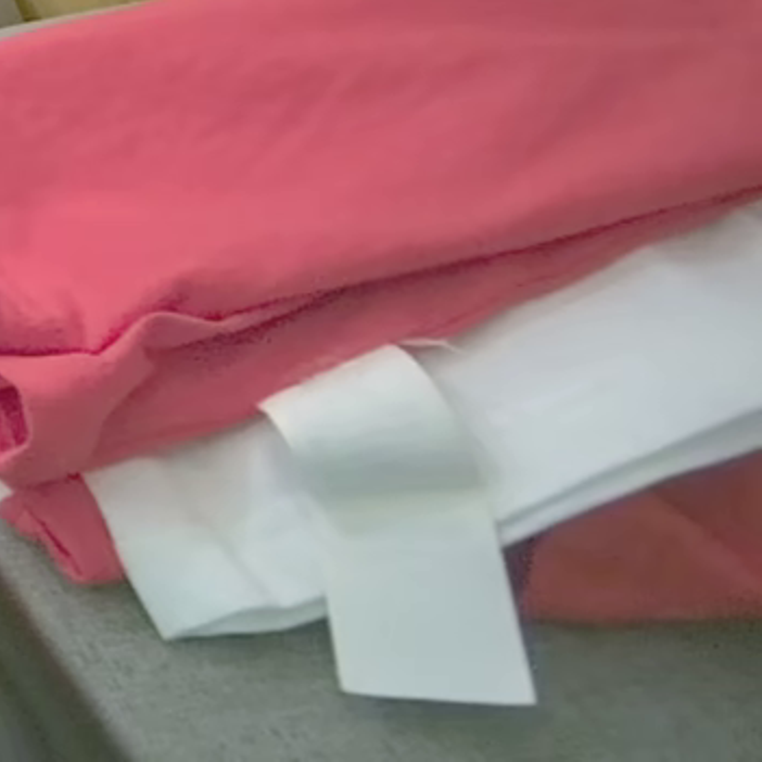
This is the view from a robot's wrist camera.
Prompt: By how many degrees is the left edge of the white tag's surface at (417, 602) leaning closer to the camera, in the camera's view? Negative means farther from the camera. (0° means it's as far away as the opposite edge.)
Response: -1

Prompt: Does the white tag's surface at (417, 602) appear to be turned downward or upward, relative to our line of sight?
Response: up

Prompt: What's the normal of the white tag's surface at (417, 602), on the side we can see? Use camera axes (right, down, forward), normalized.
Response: [-0.05, -0.34, -0.94]

